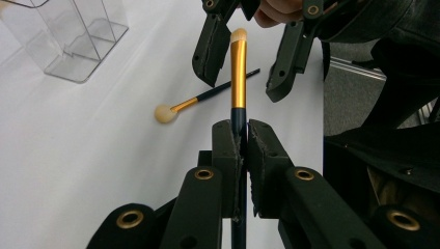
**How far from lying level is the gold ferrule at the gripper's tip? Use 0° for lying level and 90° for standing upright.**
24°.

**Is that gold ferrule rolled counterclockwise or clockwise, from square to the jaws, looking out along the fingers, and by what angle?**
Clockwise by 1°.

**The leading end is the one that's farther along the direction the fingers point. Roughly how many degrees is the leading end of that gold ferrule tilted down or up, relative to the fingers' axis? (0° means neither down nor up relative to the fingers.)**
Up by 64°.

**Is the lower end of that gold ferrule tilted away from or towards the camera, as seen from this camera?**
Towards.

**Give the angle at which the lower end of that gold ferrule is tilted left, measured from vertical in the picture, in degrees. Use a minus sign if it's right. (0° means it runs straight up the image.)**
0

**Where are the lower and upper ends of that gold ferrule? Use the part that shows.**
238,107 and 238,40

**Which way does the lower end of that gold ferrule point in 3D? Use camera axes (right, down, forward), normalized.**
x=-0.02, y=0.99, z=-0.14

